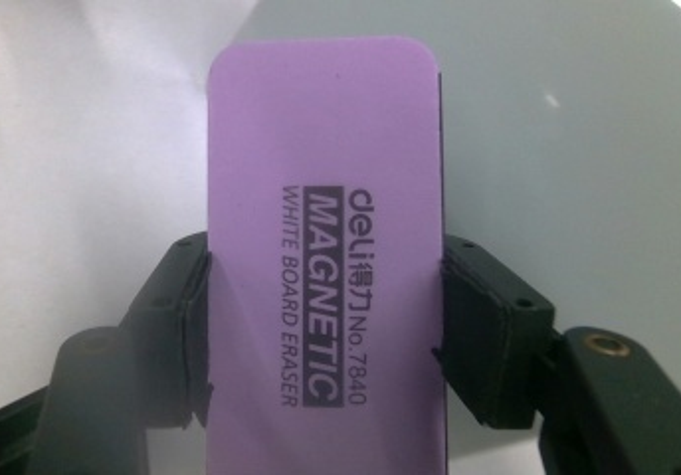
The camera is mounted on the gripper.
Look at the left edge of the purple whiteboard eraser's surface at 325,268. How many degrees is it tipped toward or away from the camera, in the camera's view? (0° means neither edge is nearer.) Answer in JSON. {"direction": "toward", "degrees": 2}
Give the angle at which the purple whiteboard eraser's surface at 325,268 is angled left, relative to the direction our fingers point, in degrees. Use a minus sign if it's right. 4
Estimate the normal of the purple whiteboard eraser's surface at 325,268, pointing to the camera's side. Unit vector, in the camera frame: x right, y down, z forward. [0.07, -0.05, -1.00]
